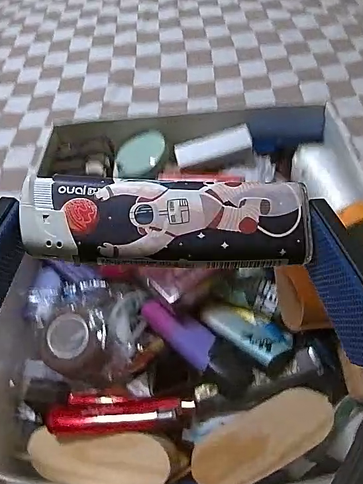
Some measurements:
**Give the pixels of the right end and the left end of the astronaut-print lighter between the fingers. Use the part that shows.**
<312, 224> and <19, 212>

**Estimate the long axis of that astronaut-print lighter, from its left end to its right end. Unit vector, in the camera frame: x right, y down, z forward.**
(1.00, 0.04, 0.03)

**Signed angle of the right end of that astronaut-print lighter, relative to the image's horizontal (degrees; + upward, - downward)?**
-2

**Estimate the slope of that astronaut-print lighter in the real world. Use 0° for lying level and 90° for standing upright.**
7°

